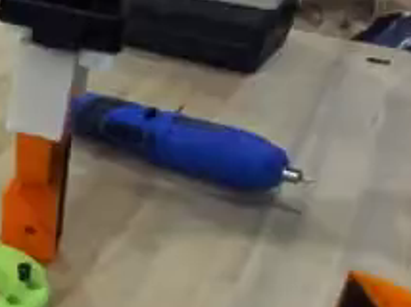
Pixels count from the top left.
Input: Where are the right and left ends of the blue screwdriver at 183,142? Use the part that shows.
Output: 303,180 and 70,106
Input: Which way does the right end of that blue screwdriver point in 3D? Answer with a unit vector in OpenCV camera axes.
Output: (0.90, 0.31, -0.30)
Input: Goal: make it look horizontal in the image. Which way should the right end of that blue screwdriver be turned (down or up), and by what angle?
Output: Turn it 18° up
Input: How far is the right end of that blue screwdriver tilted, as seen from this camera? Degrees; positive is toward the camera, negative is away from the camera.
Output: 20
